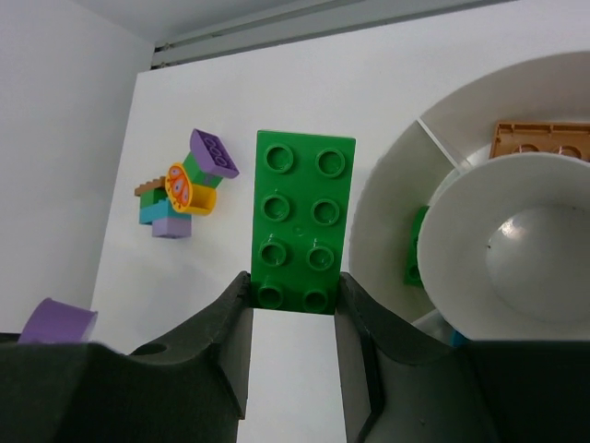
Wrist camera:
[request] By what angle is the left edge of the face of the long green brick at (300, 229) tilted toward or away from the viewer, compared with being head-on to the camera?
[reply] 4 degrees away
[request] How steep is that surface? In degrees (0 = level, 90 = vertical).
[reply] 40 degrees
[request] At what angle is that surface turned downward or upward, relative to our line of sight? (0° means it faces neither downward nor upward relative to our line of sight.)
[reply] 13 degrees down
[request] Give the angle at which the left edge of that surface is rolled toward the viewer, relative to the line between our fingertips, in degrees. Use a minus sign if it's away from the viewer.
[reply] -4
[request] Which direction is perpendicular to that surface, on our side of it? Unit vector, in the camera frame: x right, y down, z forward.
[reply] (-0.08, 0.21, -0.98)
